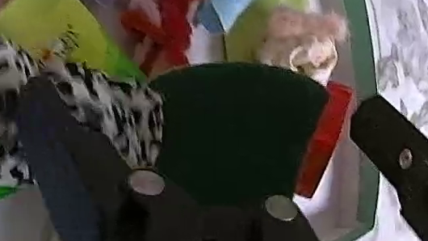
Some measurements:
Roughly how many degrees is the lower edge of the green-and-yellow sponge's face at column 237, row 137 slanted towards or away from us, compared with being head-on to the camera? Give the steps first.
Normal (right, down, forward): (0.25, 0.10, -0.96)
Result: away by 8°

